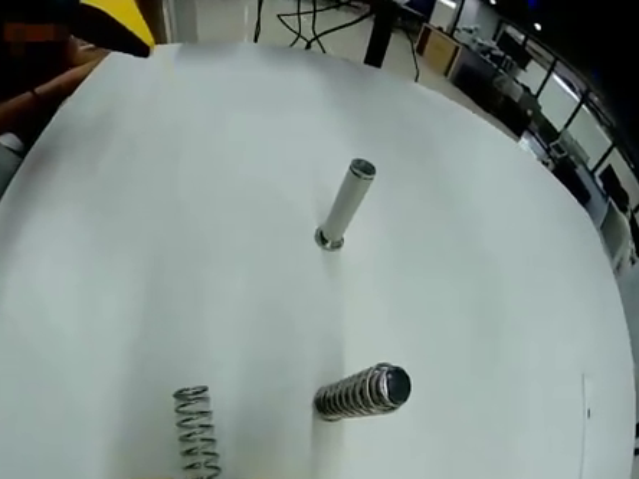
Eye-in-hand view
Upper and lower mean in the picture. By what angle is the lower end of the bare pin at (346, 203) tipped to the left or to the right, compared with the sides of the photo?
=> 26 degrees left
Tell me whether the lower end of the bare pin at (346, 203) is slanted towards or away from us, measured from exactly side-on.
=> away
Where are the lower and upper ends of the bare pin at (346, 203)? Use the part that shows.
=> (323, 247) and (366, 159)
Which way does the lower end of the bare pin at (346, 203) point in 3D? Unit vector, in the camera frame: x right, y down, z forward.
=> x=-0.28, y=0.56, z=0.78
